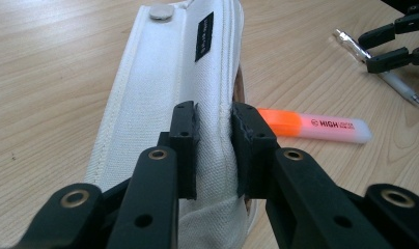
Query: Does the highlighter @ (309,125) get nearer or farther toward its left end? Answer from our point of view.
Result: Nearer.
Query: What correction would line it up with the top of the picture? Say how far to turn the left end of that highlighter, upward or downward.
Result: Turn it downward by 8 degrees.
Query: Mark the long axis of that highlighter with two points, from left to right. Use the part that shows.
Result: (257,118) and (372,134)
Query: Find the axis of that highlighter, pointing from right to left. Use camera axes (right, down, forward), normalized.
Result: [-0.97, -0.12, -0.20]
